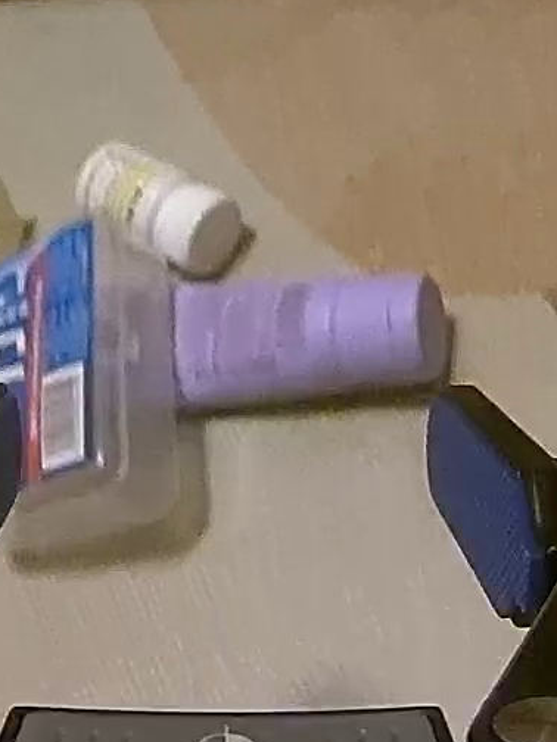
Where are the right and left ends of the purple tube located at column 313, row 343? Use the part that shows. column 452, row 331 and column 174, row 352
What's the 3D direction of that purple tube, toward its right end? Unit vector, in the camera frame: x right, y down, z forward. [0.93, -0.06, -0.37]
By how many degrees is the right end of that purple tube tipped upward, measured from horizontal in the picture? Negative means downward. 4
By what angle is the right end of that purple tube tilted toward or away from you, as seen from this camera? 20° toward
